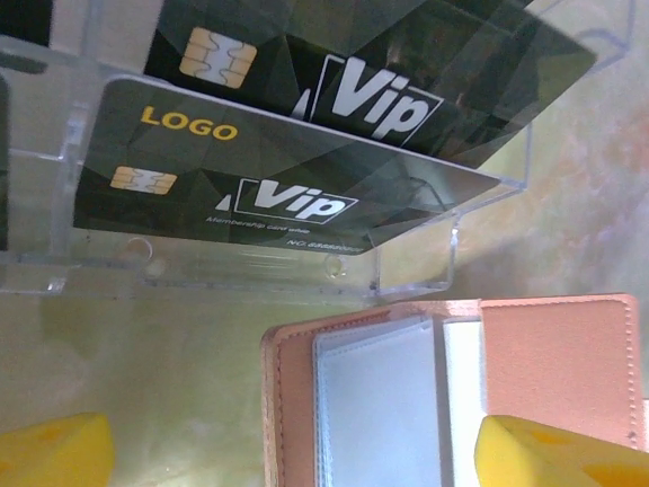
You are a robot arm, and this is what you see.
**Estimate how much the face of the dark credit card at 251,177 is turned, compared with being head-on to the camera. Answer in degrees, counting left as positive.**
-8

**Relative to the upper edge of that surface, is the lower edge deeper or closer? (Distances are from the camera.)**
deeper

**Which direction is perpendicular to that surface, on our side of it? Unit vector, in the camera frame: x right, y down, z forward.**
(0.13, 0.93, -0.34)

